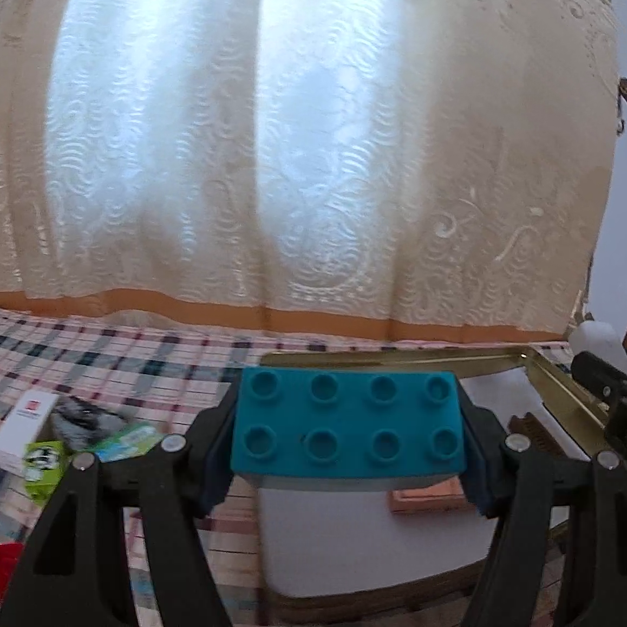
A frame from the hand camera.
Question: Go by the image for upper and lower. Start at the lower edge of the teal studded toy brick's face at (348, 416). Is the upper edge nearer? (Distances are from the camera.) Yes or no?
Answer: No.

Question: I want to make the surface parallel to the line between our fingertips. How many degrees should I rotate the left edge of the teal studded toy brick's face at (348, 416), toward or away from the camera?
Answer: Turn it away from the camera by 2 deg.

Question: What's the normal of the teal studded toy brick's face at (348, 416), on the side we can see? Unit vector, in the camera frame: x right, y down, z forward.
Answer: (-0.04, -0.45, -0.89)

